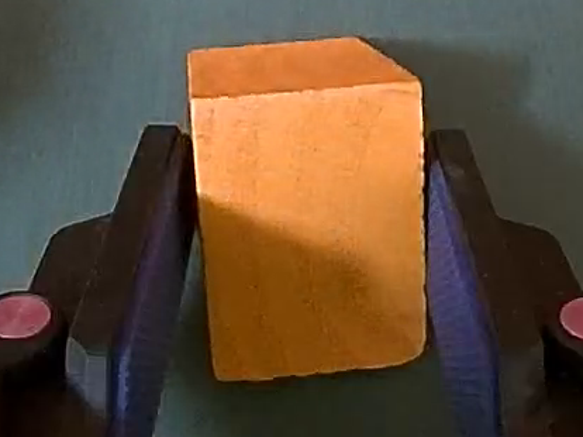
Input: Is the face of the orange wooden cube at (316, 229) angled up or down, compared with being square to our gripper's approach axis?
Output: up
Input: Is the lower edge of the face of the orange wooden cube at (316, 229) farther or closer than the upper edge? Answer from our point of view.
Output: farther
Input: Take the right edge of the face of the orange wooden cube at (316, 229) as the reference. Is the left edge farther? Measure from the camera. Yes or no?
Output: no
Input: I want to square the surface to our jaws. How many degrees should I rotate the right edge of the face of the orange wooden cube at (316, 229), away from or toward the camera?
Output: turn it 7° toward the camera
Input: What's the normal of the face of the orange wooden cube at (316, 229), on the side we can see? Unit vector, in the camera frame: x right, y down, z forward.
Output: [0.13, 0.35, -0.93]
